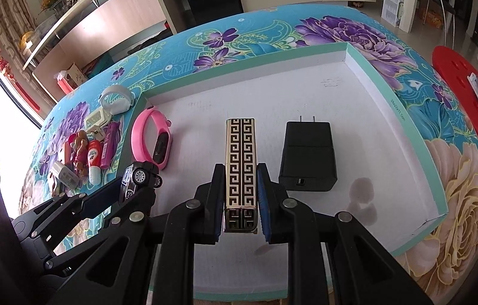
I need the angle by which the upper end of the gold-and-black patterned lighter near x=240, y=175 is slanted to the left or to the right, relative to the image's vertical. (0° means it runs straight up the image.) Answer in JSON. {"direction": "right", "degrees": 1}
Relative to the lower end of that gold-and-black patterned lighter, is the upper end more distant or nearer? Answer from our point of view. more distant
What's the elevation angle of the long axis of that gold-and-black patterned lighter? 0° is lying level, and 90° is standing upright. 1°
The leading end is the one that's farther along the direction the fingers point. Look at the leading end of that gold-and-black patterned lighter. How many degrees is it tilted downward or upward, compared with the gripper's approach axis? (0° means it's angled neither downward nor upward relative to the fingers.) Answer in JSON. {"direction": "up", "degrees": 40}
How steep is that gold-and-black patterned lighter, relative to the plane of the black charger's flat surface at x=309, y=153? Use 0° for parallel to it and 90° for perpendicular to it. 5°
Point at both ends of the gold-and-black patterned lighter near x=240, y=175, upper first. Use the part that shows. x=241, y=118 and x=240, y=232
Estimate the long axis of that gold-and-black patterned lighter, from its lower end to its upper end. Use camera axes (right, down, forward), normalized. (0.01, -0.90, 0.43)
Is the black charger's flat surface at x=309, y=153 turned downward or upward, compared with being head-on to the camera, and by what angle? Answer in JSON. {"direction": "up", "degrees": 29}
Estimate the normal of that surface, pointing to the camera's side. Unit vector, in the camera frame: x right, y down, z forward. (-0.21, -0.50, -0.84)
